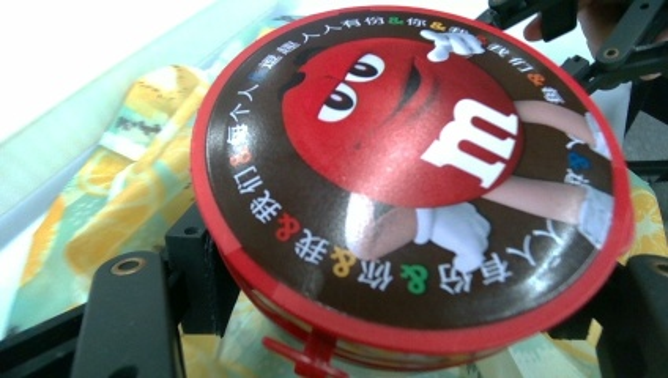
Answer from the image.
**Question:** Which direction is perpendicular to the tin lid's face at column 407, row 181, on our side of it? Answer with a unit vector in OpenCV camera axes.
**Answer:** x=0.01, y=-0.50, z=-0.86

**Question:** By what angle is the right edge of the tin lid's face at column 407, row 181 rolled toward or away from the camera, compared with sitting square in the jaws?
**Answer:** 0°

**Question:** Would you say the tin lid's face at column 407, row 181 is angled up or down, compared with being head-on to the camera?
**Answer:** Up

